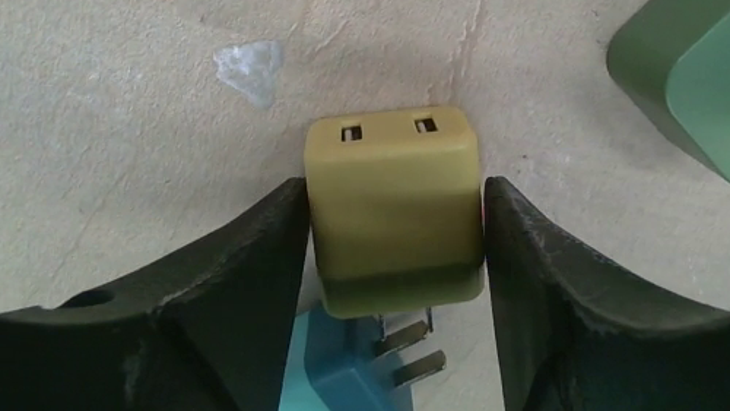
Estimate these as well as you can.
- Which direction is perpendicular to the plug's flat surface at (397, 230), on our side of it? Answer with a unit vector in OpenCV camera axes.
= (-0.01, 0.41, -0.91)
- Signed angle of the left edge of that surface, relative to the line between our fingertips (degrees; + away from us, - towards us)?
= -4
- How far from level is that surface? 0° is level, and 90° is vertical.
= 7°.
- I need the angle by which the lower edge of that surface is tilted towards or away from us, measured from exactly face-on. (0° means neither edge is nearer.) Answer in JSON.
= {"direction": "away", "degrees": 27}
